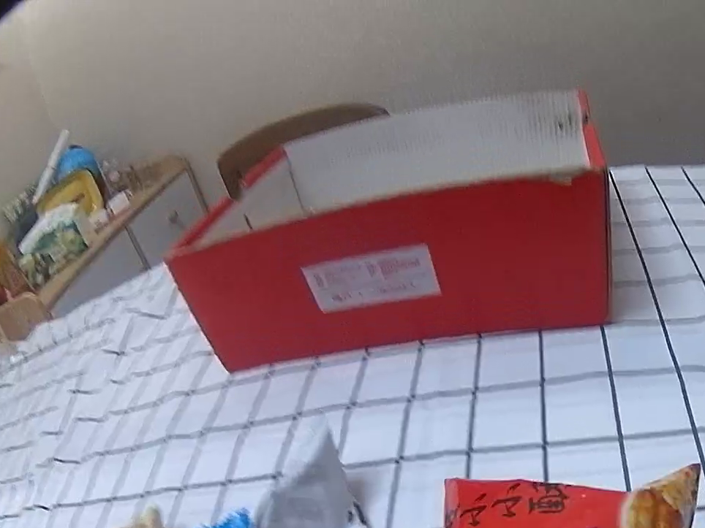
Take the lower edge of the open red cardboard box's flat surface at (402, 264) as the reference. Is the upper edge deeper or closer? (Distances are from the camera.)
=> Closer.
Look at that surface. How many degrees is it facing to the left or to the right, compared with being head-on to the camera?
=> 13° to the left.
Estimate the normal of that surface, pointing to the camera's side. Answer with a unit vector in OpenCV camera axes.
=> (-0.24, 0.57, -0.79)
